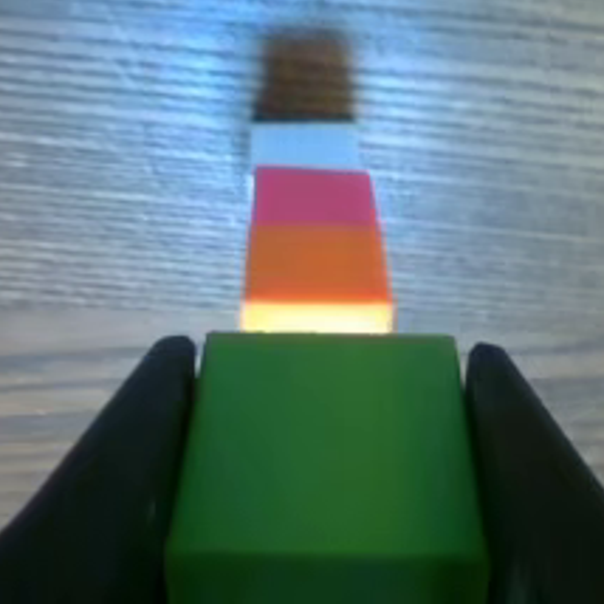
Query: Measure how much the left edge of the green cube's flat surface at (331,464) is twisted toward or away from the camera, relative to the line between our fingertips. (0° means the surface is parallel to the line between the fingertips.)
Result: toward by 1°
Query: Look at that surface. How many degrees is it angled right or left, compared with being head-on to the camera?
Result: right by 3°
